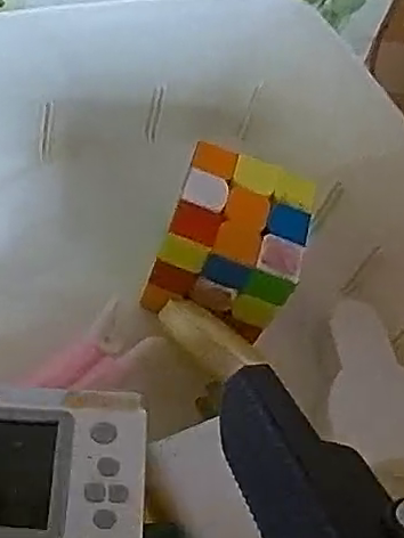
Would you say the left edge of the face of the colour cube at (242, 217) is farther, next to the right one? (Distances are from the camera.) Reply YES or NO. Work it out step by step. Normal (right, down, forward): x=0.26, y=-0.52, z=-0.81
Result: NO
